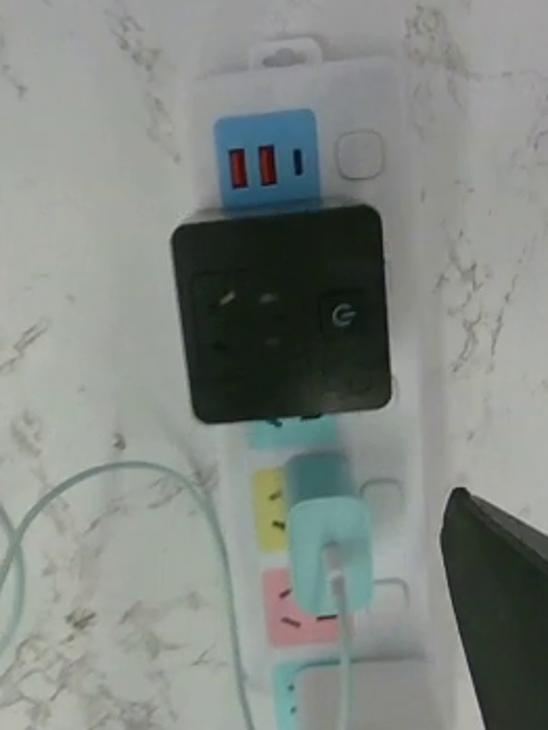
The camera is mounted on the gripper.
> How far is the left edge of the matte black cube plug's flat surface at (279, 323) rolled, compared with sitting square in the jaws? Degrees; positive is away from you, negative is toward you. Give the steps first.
Normal (right, down, forward): [0.01, 0.25, -0.97]
Line between the fingertips: [1.00, -0.01, 0.07]
Result: 3
